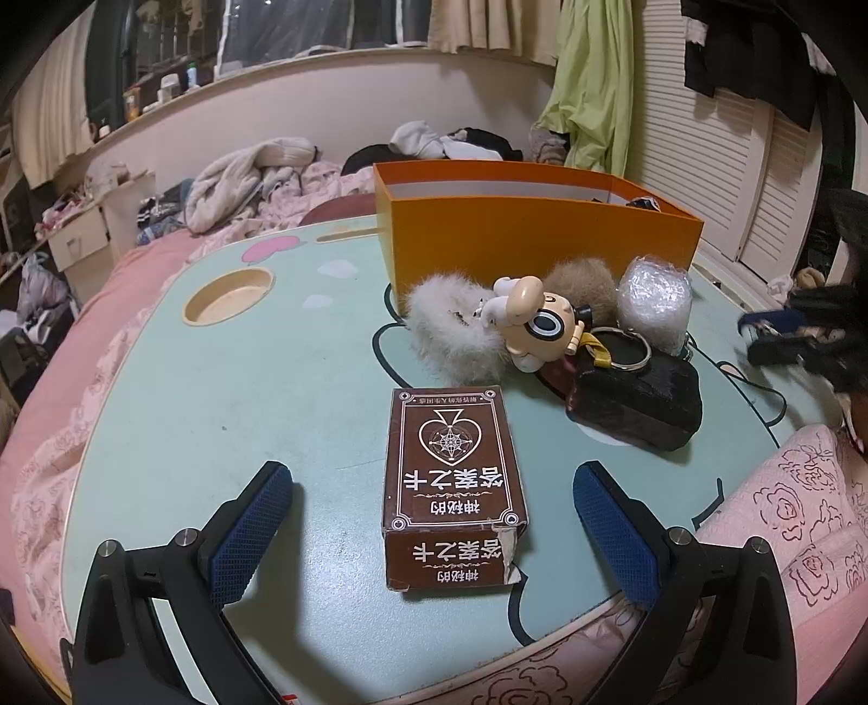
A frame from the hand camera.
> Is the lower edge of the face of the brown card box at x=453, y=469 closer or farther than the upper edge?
Closer
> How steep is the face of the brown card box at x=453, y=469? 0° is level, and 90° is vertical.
4 deg
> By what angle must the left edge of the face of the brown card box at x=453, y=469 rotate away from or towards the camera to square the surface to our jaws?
Turn it 2 deg towards the camera
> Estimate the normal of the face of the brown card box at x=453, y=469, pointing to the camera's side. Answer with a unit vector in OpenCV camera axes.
(-0.03, -0.80, -0.61)
